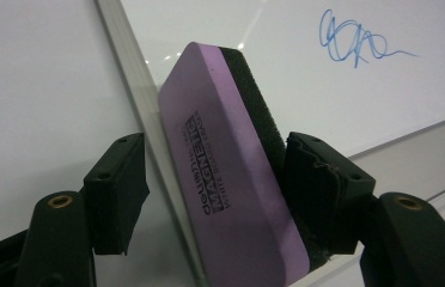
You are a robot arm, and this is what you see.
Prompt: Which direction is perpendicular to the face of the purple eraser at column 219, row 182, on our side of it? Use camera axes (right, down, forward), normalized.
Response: [-0.75, 0.04, -0.66]

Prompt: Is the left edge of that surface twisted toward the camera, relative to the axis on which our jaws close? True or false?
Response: false

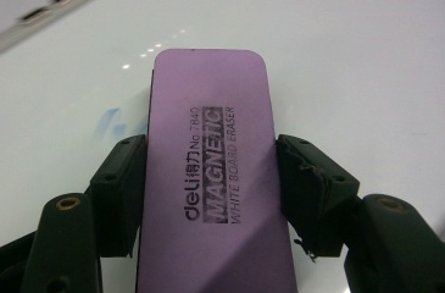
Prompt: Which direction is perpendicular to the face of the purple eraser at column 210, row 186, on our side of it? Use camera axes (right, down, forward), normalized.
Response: [0.13, -0.42, -0.90]

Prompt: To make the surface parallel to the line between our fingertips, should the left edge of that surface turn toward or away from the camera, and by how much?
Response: turn it away from the camera by 1°

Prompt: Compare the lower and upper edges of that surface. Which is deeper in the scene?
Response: upper

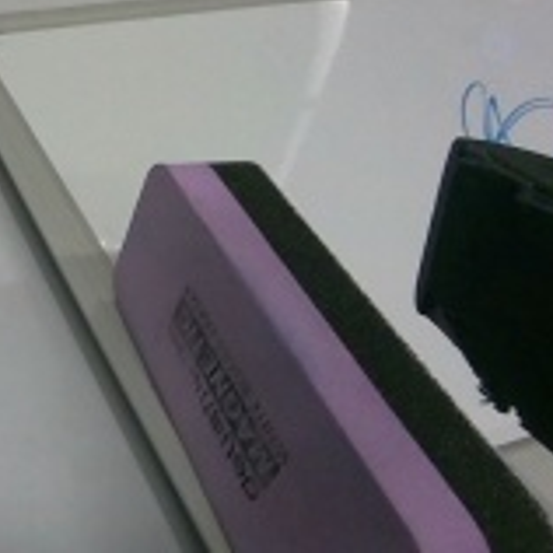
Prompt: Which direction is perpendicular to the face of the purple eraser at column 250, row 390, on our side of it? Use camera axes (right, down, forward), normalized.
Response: [-0.81, 0.05, -0.59]

